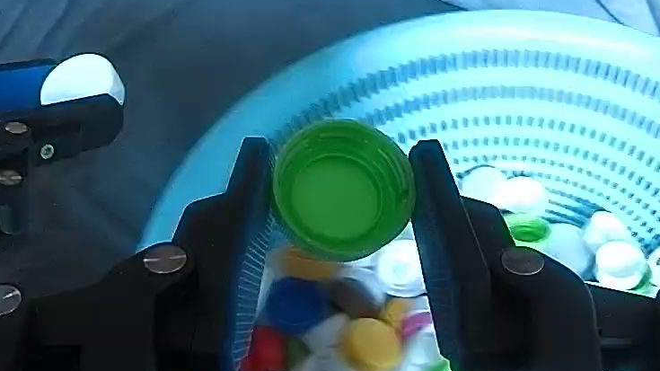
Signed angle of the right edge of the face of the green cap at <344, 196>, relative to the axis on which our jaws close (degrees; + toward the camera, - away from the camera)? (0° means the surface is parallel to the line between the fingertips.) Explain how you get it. Normal (right, down, forward): x=-0.01, y=-0.25, z=-0.97
Line between the fingertips: x=1.00, y=0.00, z=0.00
Result: 1
